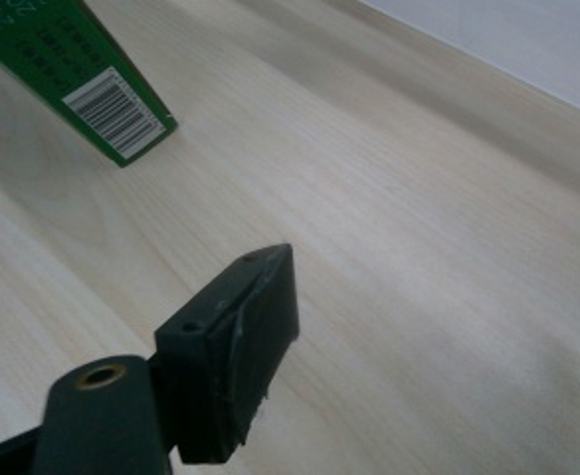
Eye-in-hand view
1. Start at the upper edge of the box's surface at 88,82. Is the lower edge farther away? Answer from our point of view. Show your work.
Normal (right, down, forward): x=0.64, y=0.54, z=-0.54
Result: yes
